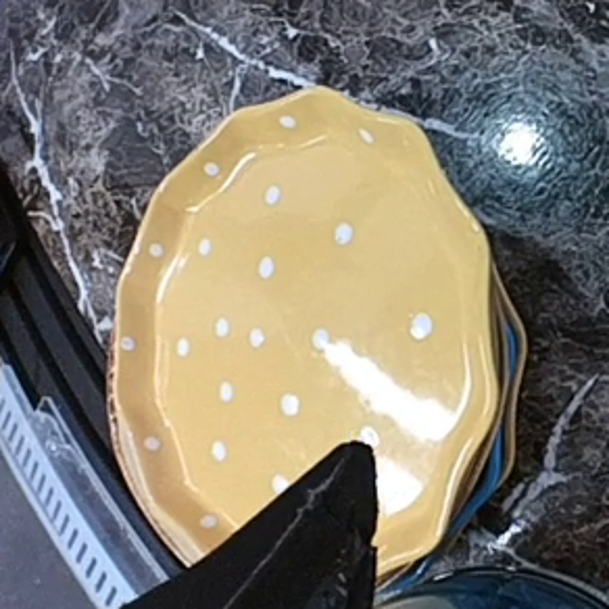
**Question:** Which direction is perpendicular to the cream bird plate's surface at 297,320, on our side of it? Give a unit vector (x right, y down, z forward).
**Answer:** (-0.65, -0.12, -0.75)

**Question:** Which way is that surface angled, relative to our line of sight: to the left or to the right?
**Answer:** To the left.

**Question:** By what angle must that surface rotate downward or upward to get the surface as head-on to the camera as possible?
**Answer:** Turn it 8 deg downward.

